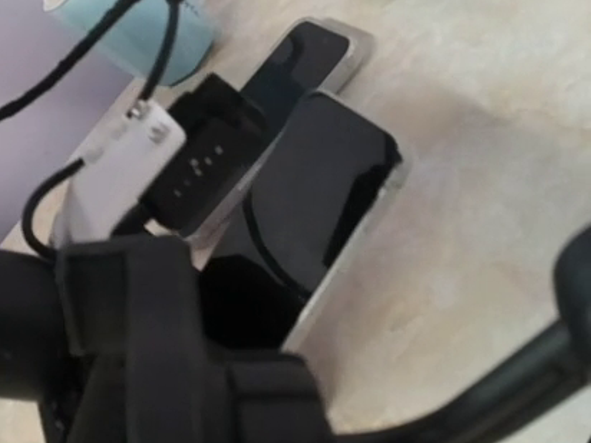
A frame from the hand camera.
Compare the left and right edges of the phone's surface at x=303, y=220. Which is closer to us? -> Right.
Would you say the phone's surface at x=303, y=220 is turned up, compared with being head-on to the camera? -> Yes.
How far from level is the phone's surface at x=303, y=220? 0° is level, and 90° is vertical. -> 18°.
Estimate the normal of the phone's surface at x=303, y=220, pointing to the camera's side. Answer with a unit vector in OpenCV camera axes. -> (-0.71, -0.21, -0.68)
